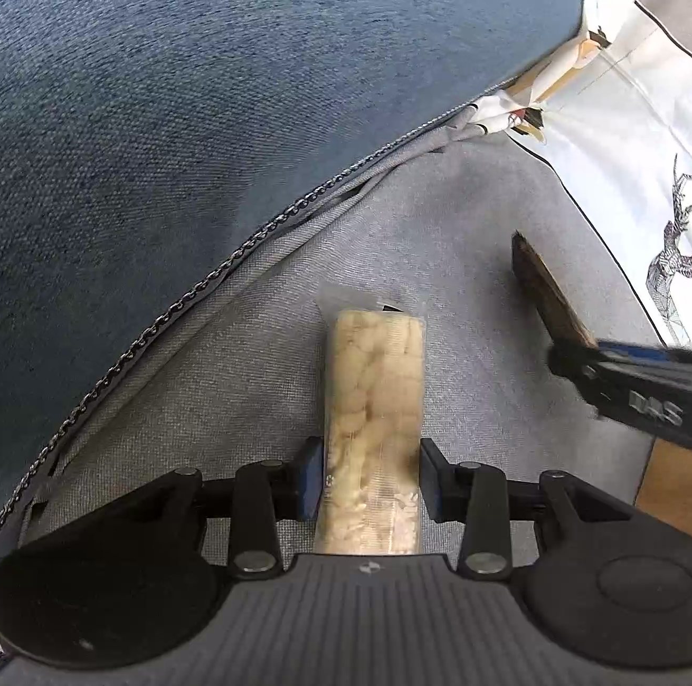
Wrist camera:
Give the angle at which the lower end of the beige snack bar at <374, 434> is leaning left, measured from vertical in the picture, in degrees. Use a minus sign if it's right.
3
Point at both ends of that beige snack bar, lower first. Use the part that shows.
<368, 556> and <381, 311>
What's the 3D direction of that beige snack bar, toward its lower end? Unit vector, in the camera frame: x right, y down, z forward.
[-0.08, 0.94, -0.33]
